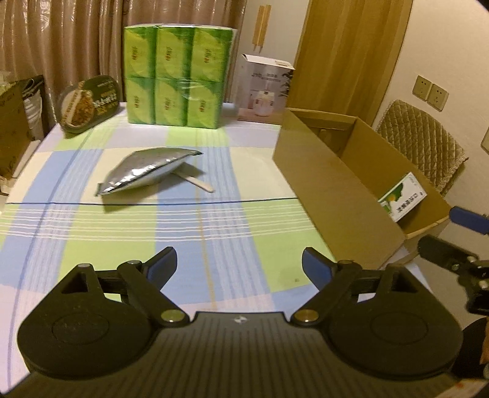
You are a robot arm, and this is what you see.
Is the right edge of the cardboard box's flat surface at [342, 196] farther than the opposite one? no
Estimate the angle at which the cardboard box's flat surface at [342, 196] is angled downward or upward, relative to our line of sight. down by 10°
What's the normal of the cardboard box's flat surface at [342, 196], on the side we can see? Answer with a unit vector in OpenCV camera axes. [-0.94, 0.12, -0.31]
